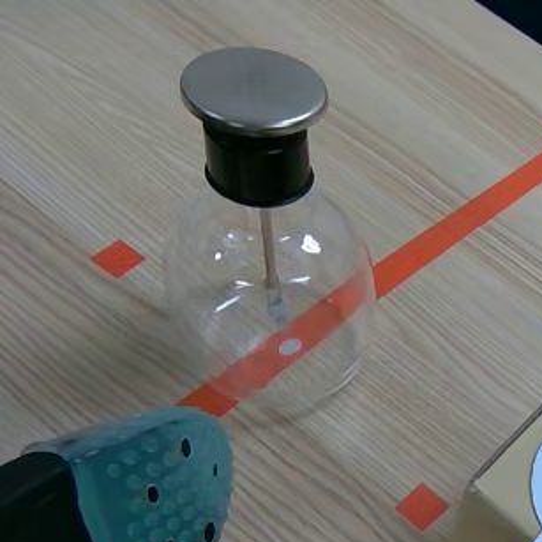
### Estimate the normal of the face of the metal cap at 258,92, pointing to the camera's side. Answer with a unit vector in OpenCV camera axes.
[-0.09, -0.68, -0.72]

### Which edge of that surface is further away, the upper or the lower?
Upper.

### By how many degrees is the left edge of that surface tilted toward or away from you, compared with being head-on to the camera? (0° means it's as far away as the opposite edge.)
6° away.

